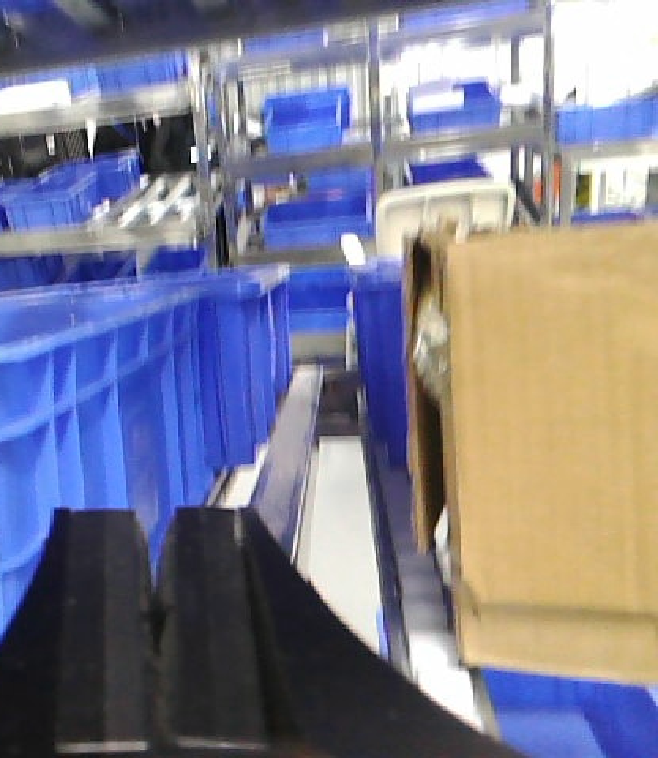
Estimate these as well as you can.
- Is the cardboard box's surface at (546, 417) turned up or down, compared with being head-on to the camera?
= down
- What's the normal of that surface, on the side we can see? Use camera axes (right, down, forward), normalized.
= [-0.11, 0.14, -0.98]
